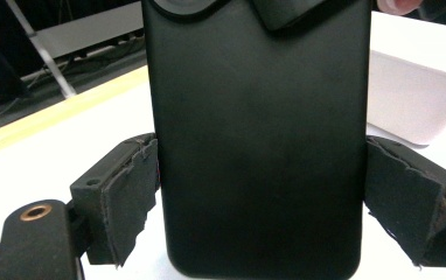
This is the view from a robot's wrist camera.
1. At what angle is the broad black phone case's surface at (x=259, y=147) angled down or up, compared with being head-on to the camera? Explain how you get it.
Normal (right, down, forward): (-0.11, 0.14, -0.98)
Result: 10 degrees down.
